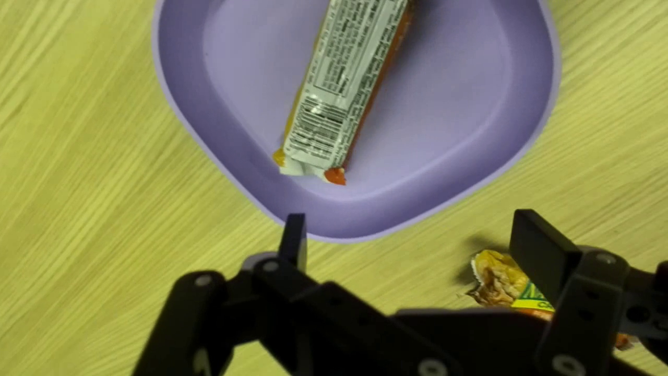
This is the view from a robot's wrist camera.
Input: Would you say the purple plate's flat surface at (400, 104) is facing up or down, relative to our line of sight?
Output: Down.
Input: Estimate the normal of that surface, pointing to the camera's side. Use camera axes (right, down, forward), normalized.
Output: [-0.12, 0.46, -0.88]
